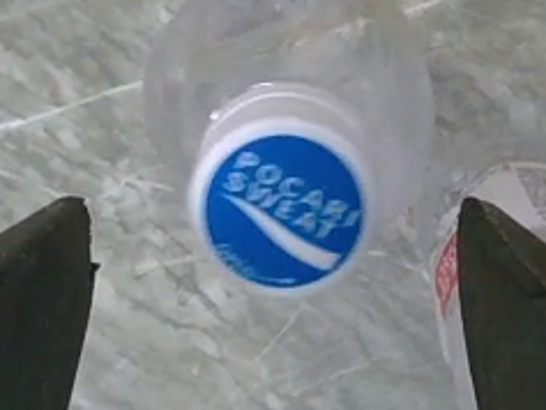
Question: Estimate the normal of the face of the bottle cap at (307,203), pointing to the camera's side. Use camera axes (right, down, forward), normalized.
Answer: (-0.14, 0.31, -0.94)

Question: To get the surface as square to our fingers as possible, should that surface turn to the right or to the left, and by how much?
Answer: turn it right by 7 deg

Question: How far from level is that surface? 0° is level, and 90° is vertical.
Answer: 8 deg

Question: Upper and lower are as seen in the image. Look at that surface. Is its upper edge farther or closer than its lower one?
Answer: closer

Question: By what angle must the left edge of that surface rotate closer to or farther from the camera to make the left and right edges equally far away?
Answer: turn it closer to the camera by 6 deg

